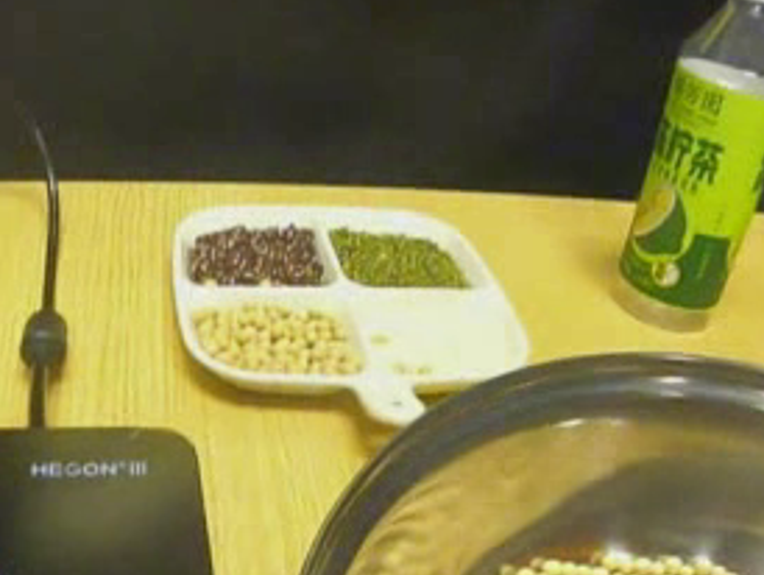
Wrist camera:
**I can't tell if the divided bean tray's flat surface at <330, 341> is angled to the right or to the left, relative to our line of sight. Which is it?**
To the right

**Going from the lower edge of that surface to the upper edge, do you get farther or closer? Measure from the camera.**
Farther

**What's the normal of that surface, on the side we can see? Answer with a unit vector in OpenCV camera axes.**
x=0.14, y=-0.84, z=-0.53

